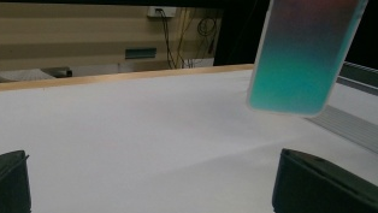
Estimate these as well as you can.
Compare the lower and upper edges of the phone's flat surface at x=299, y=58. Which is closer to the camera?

Upper

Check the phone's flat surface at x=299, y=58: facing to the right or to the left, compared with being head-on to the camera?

Right

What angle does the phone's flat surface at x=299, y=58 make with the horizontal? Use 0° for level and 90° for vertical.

86°

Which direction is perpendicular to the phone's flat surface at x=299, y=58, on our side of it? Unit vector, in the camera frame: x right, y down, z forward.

(0.08, 0.35, -0.93)

